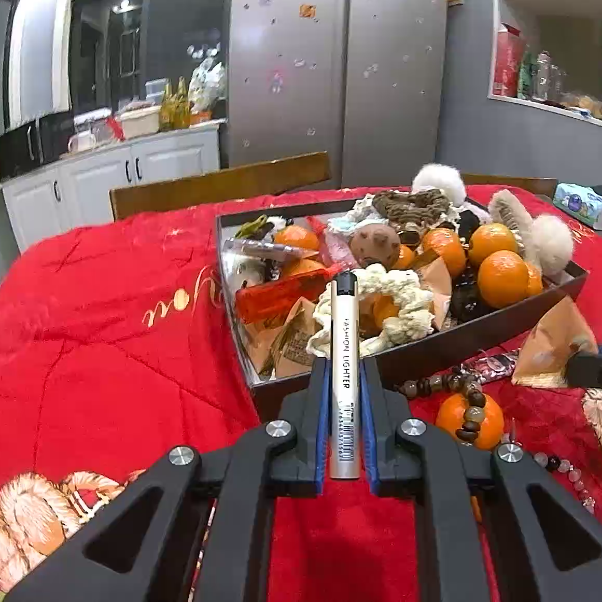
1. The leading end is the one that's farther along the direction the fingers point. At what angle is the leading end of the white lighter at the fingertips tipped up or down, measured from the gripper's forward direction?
45° up.
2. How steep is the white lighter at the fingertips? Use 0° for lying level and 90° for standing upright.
26°.
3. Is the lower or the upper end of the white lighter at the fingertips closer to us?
The lower end.
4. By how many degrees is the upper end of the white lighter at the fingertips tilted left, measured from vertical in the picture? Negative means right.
0
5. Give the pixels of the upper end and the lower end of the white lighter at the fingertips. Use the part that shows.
(345, 270) and (345, 479)
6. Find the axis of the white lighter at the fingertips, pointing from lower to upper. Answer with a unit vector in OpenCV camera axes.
[0.06, -0.89, 0.45]
